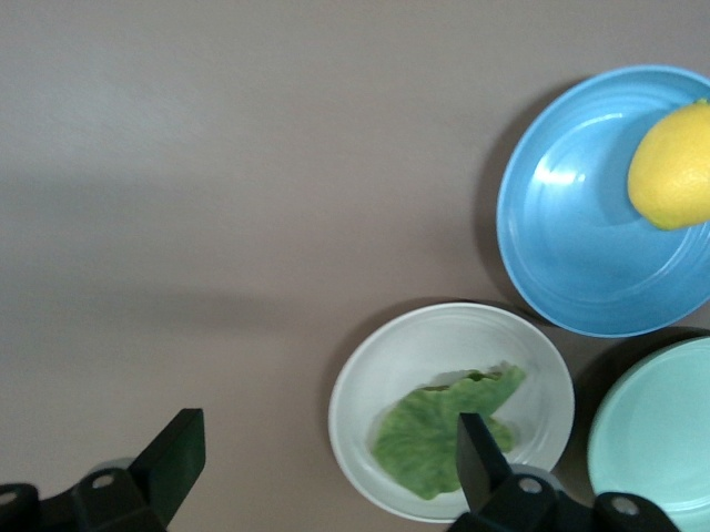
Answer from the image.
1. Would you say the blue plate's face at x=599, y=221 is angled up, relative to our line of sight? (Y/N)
N
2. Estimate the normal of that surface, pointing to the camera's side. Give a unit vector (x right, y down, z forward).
[0.02, 0.21, -0.98]
